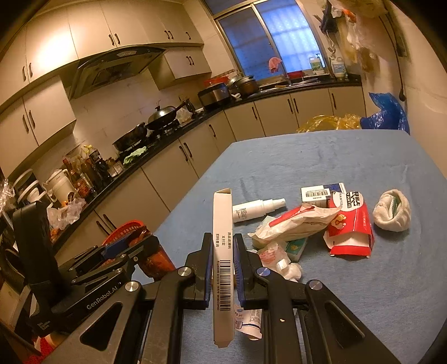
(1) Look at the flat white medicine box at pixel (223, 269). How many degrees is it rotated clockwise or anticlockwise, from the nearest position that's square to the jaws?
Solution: Anticlockwise by 1°.
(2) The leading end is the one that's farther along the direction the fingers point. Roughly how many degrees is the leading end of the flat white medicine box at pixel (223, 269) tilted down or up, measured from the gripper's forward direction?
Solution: Up by 50°.
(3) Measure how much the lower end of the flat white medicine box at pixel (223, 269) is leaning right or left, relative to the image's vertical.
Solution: Right by 1°.
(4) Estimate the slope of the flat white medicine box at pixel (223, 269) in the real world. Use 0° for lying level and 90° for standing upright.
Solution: 29°.
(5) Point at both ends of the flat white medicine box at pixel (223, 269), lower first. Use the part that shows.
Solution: (224, 347) and (221, 188)
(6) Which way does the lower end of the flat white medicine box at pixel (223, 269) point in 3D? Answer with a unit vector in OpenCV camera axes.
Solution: (0.02, 0.88, -0.48)
